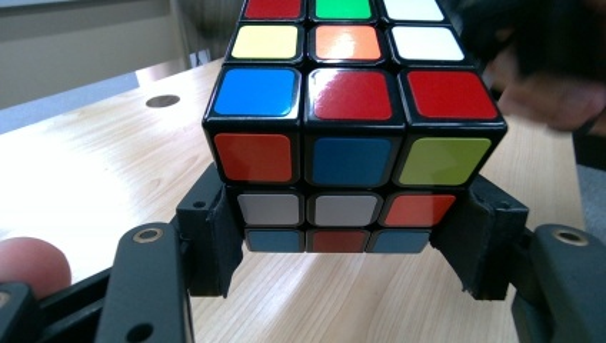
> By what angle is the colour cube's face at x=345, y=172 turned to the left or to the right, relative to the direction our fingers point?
To the left by 2 degrees
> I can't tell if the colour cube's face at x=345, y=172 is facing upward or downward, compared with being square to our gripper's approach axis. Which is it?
Downward
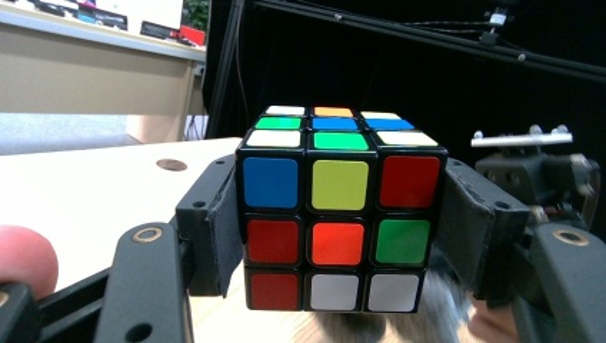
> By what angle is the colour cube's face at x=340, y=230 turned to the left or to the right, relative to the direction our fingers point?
To the left by 1 degree
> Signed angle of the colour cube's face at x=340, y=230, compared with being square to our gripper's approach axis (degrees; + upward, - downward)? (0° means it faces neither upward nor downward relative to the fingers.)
-1
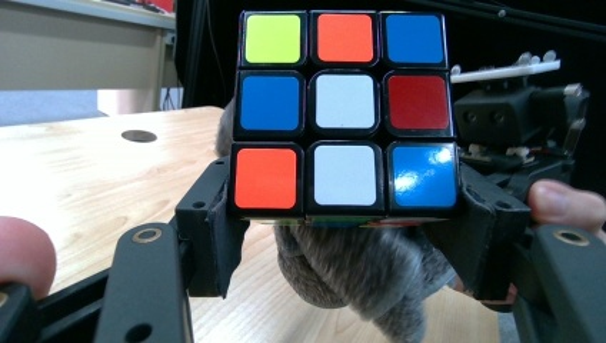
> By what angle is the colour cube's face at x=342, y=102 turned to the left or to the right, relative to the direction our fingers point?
To the left by 1 degree
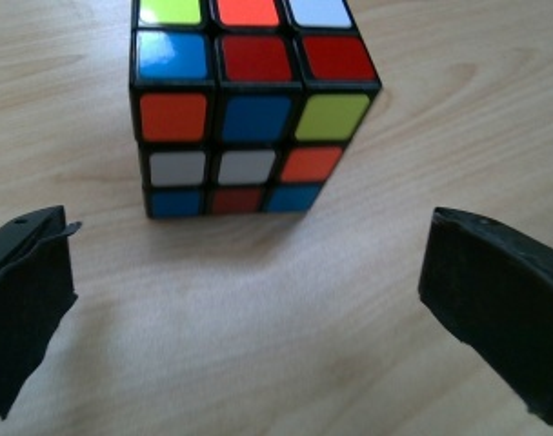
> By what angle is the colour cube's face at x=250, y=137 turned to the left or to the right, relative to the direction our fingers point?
To the right by 7 degrees
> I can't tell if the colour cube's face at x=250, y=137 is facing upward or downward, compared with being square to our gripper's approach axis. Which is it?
Downward
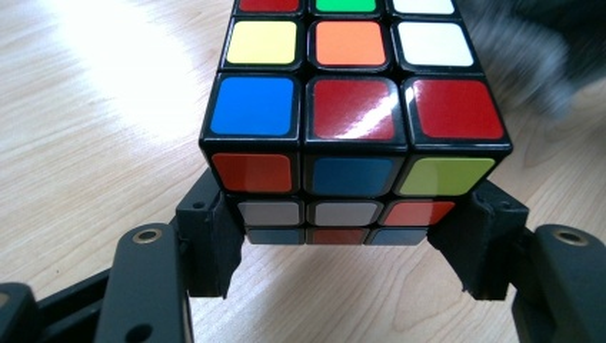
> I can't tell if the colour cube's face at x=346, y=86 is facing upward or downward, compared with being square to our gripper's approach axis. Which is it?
Upward
